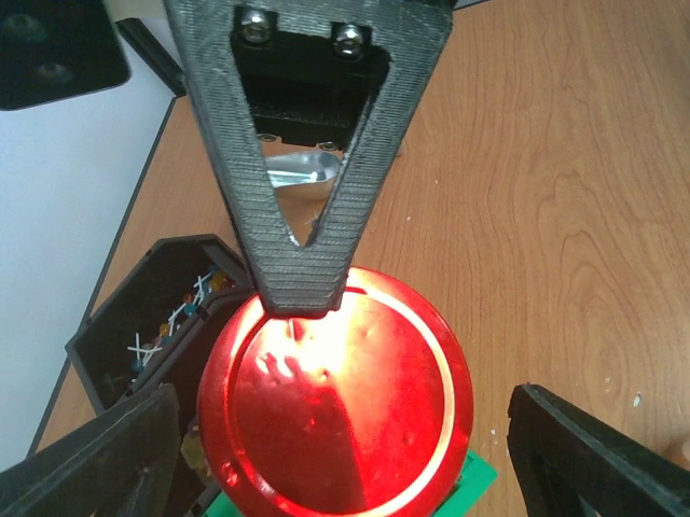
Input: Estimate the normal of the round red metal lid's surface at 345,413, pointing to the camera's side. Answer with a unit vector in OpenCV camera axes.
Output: x=0.15, y=-0.34, z=-0.93
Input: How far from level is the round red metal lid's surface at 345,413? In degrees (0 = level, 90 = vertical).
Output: 33 degrees.
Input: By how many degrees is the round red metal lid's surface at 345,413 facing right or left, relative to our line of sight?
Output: Right by 8 degrees.
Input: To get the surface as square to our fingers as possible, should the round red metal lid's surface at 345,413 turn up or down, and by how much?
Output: Turn it down by 45 degrees.
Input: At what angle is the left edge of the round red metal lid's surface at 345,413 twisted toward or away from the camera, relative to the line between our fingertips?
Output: Toward by 8 degrees.
